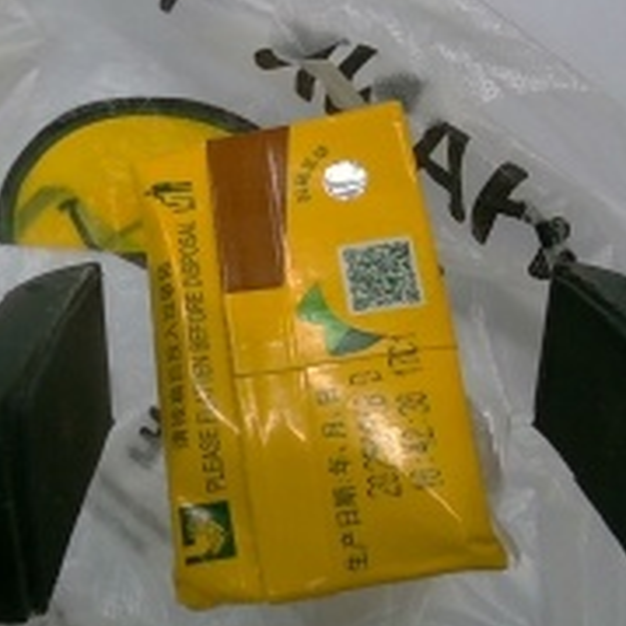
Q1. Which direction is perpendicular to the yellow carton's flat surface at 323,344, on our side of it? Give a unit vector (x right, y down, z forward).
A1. x=-0.05, y=-0.28, z=-0.96

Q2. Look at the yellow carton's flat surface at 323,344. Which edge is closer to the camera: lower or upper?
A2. the lower edge

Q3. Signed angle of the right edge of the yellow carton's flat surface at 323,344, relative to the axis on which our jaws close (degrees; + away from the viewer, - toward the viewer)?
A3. -5

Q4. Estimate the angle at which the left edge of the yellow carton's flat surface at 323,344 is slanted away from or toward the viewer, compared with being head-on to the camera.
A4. 2 degrees away from the viewer

